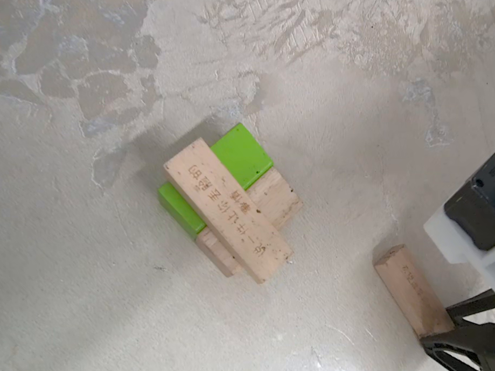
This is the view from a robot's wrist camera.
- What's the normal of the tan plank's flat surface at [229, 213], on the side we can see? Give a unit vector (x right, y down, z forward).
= (0.18, -0.27, -0.95)
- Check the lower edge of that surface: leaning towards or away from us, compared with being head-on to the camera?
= Towards.
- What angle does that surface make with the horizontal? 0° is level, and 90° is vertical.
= 1°.
